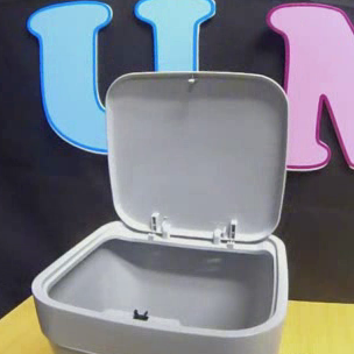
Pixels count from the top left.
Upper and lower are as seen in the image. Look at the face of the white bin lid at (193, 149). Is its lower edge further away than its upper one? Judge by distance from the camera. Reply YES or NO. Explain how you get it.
Normal (right, down, forward): x=-0.20, y=0.33, z=-0.92
Result: YES
